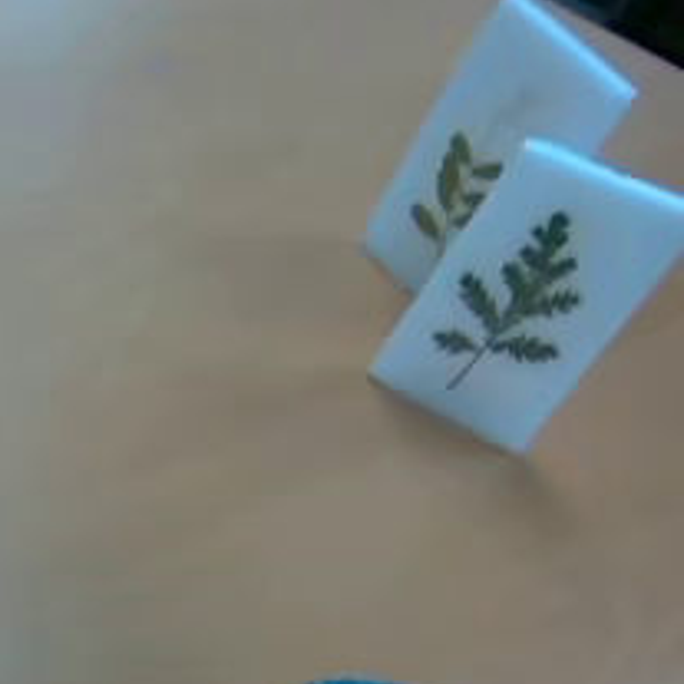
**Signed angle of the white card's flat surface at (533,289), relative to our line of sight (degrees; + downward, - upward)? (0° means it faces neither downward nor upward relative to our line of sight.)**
23

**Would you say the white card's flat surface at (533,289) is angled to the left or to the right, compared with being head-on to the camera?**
To the left

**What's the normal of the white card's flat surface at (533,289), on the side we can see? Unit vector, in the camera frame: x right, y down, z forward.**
(-0.32, 0.41, -0.85)

